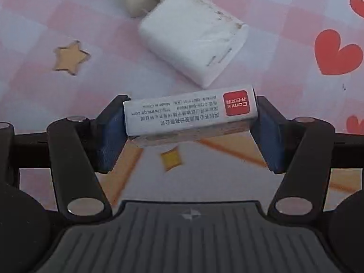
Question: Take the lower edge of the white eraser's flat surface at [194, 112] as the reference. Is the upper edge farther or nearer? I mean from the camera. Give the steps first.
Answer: Normal (right, down, forward): (-0.04, -0.20, -0.98)
Result: farther

